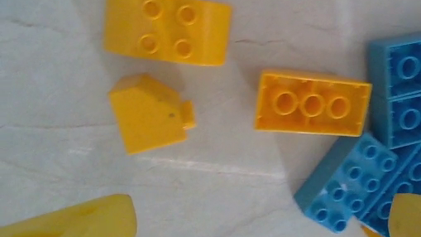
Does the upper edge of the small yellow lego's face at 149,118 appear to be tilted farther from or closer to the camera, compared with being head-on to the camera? Closer to the camera.
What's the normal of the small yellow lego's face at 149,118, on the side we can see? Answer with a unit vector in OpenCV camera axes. x=0.09, y=0.33, z=-0.94
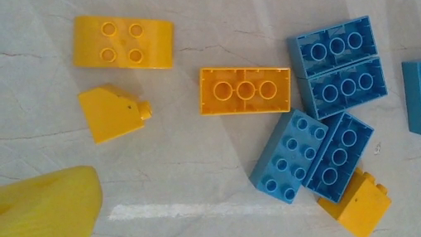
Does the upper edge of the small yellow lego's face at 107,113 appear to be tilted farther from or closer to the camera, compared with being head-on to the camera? Closer to the camera.
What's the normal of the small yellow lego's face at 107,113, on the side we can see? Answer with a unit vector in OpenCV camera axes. x=0.16, y=0.17, z=-0.97
